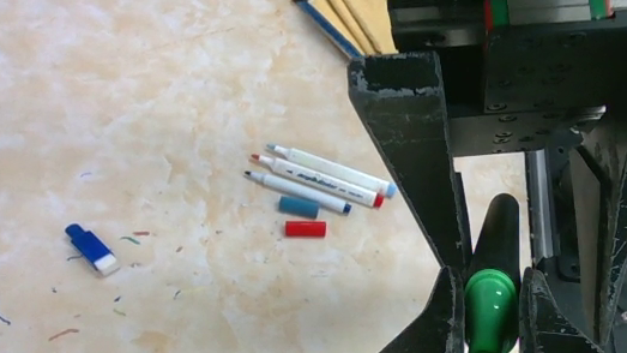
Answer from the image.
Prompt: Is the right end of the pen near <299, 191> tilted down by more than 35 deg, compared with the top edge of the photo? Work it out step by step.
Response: Ends: right <350, 208>; left <245, 172>
Result: No

